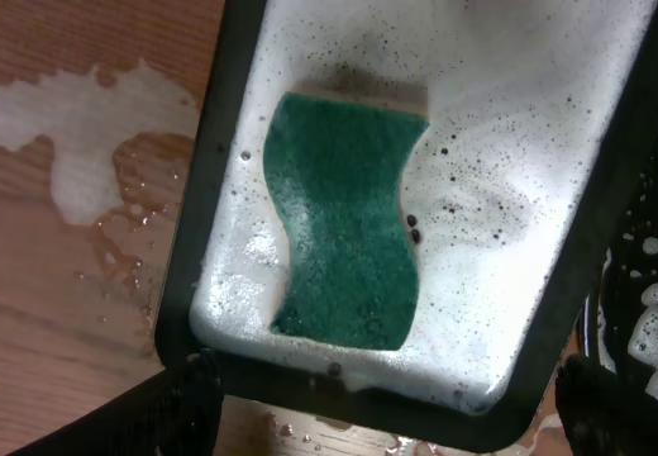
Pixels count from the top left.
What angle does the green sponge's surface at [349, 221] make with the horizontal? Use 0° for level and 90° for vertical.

4°

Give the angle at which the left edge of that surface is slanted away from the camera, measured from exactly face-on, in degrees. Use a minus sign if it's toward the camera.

0

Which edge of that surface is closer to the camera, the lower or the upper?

The upper edge

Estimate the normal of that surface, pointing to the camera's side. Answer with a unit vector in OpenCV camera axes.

(-0.04, 0.20, -0.98)

